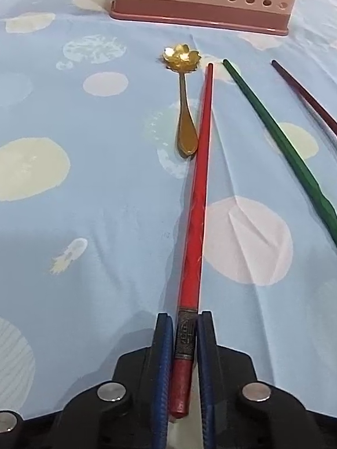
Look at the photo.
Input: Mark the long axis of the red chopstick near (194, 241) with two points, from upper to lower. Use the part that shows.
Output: (210, 63) and (176, 418)
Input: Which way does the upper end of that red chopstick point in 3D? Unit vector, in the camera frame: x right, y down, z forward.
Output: [0.12, -0.77, 0.62]
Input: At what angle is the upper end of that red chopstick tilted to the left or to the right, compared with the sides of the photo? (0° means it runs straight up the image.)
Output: 5° to the right
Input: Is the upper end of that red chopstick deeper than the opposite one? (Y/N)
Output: Y
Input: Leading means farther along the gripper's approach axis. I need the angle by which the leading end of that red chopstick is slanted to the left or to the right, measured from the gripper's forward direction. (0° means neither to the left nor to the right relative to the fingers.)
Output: 7° to the right
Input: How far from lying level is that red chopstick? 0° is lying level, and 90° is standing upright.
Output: 3°
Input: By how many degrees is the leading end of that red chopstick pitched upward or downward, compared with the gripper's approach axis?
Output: 37° upward
